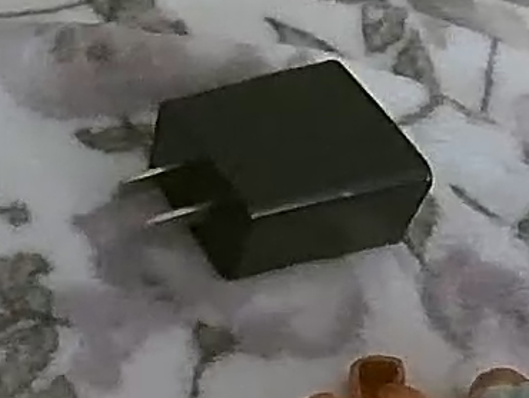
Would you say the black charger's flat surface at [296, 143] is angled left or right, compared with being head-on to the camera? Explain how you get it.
Normal (right, down, forward): x=0.25, y=-0.61, z=-0.75
Result: right

